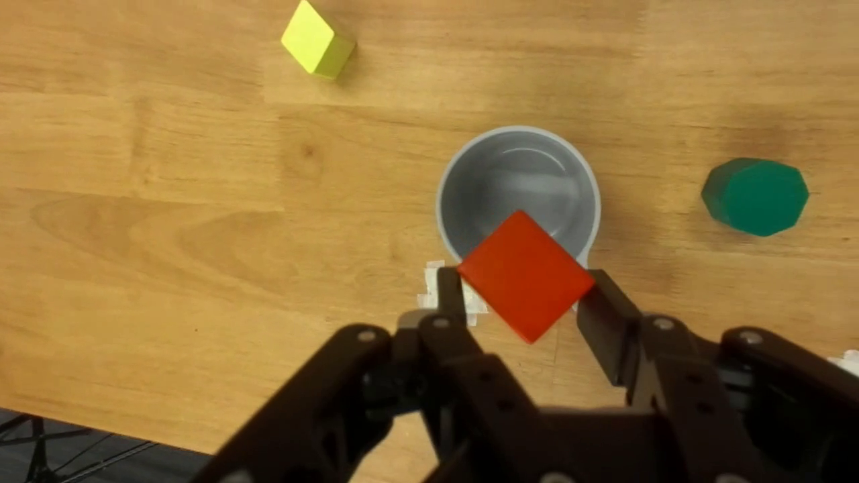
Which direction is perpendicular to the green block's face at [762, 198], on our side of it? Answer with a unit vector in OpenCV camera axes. [-0.31, 0.23, -0.92]
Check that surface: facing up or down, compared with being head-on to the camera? down
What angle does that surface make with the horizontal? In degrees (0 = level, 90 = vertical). 4°
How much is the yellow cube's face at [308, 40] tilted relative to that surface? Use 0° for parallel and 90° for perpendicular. 4°
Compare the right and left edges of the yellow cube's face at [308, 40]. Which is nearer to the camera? the right edge
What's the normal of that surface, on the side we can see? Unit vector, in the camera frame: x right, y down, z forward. [-0.25, 0.21, -0.95]
